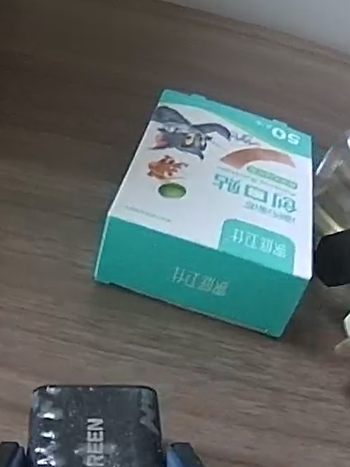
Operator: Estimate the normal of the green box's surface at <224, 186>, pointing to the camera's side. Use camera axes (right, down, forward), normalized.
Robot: x=0.24, y=-0.74, z=-0.63
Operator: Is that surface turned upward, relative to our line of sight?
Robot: Yes
